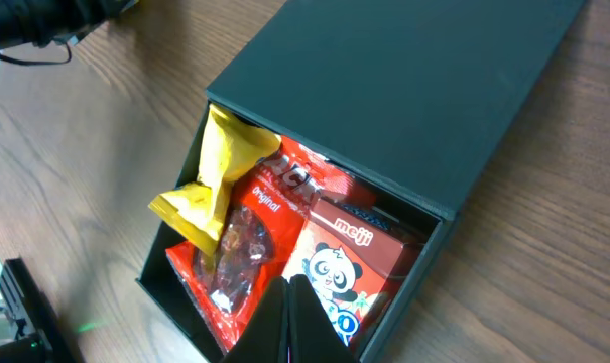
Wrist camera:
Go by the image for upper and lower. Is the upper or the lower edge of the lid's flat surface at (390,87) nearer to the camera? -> Lower
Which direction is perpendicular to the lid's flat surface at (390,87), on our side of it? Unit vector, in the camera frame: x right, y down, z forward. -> (-0.22, -0.43, -0.88)
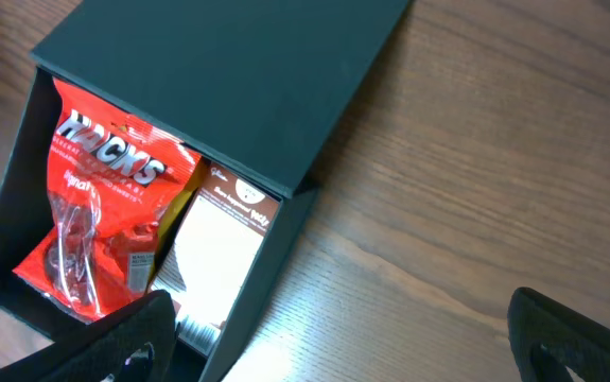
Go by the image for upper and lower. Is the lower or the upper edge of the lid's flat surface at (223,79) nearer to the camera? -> Lower
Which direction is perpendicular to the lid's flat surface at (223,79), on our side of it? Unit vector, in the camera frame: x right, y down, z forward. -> (-0.06, -0.30, -0.95)
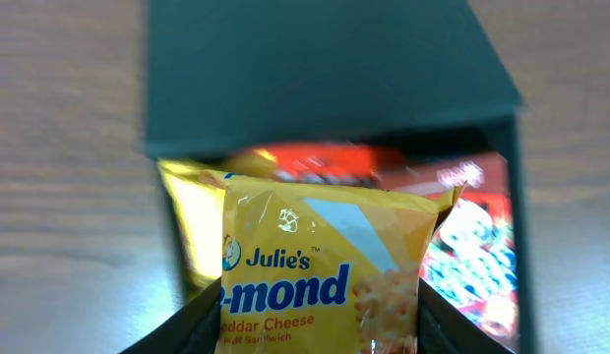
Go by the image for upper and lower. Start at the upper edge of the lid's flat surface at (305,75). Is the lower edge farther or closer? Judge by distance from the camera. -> Closer
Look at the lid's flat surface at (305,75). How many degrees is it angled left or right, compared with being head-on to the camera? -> Right by 7 degrees
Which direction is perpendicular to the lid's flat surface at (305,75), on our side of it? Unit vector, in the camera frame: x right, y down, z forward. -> (0.08, -0.40, -0.91)
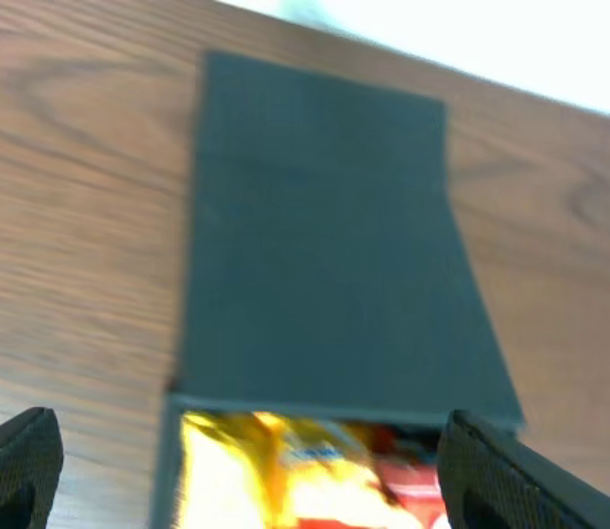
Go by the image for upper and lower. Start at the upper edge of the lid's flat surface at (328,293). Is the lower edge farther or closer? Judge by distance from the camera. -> Closer
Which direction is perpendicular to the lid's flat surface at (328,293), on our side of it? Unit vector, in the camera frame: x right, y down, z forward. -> (0.36, -0.55, -0.75)
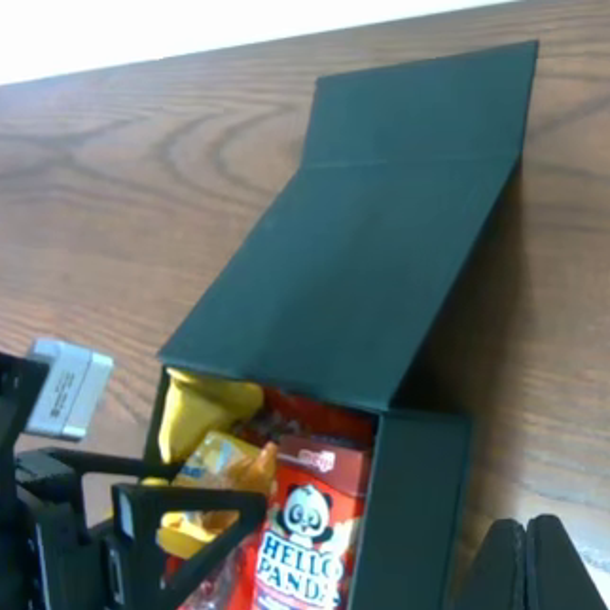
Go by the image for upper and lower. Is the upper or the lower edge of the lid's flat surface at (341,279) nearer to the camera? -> Lower
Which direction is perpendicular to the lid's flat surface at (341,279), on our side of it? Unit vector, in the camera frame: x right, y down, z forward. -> (-0.57, -0.60, -0.56)
